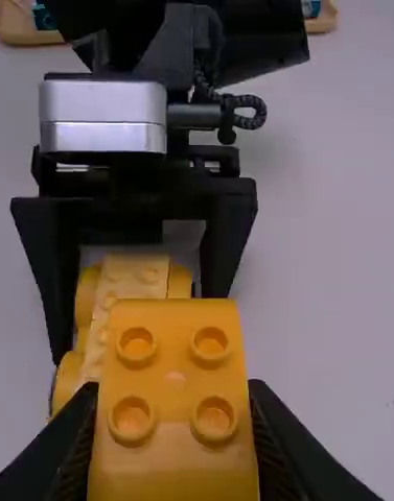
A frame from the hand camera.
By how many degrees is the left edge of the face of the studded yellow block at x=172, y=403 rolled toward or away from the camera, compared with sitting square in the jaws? 0 degrees
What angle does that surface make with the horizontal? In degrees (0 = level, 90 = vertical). 2 degrees
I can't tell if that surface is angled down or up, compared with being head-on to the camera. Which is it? up
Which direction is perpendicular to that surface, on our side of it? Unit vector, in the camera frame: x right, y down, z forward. x=0.03, y=-0.64, z=-0.77
